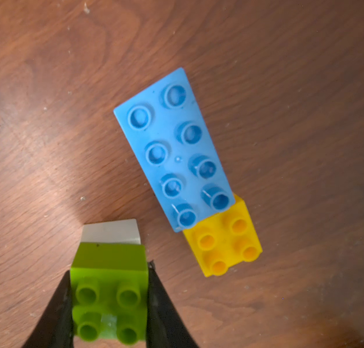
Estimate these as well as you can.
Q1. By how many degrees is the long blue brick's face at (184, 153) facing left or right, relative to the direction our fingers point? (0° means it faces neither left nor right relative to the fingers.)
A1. 0 deg

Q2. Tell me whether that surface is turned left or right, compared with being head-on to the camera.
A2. Right

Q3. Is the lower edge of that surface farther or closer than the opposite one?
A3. Farther

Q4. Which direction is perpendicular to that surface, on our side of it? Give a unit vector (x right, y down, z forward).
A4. x=0.30, y=0.31, z=-0.90

